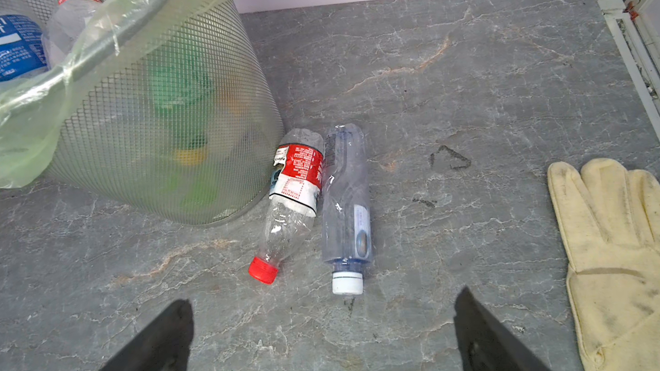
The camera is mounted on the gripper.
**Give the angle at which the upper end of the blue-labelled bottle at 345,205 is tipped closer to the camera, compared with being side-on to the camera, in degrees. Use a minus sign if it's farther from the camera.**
-15

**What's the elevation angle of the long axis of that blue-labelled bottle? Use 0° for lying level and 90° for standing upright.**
3°

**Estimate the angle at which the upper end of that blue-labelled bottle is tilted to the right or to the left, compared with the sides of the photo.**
1° to the left

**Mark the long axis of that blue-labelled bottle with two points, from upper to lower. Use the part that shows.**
344,124 and 346,294

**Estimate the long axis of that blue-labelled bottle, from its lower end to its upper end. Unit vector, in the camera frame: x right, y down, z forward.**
[0.01, -0.95, 0.31]

